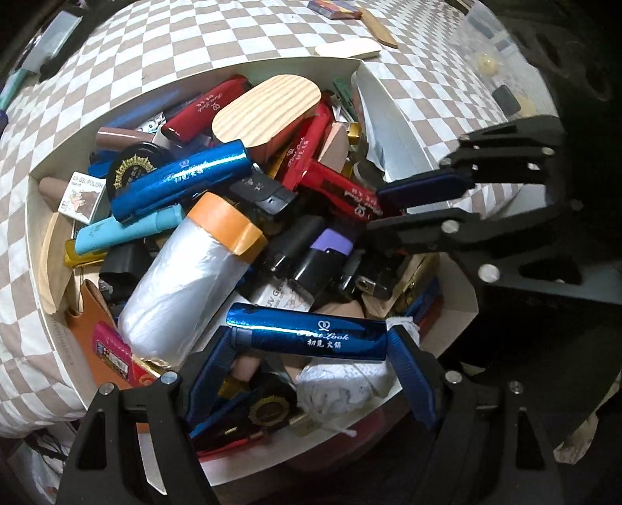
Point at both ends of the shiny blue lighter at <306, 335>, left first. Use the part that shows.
<225, 318> and <388, 346>
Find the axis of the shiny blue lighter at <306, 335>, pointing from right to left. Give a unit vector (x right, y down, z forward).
(-0.98, -0.17, 0.01)
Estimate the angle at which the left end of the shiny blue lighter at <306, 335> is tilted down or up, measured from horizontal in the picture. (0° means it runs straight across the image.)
Up by 10°.
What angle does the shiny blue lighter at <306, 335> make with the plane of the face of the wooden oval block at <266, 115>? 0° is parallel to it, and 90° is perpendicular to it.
13°.
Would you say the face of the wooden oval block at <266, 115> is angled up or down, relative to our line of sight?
Up.
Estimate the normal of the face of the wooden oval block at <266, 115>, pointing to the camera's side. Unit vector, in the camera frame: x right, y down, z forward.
(0.26, -0.20, -0.95)
